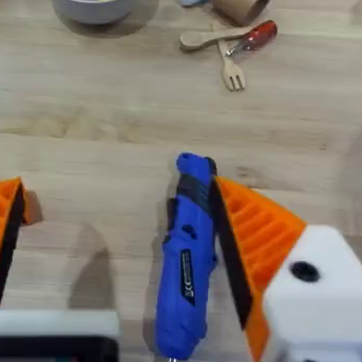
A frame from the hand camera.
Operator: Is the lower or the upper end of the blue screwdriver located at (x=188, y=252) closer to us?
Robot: lower
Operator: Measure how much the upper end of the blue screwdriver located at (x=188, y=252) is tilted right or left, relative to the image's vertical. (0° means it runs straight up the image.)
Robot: 4 degrees right
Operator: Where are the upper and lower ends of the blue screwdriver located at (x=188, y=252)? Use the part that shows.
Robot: (x=195, y=154) and (x=179, y=361)
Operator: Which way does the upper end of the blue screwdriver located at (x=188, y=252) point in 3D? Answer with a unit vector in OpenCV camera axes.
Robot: x=0.09, y=-0.90, z=0.42
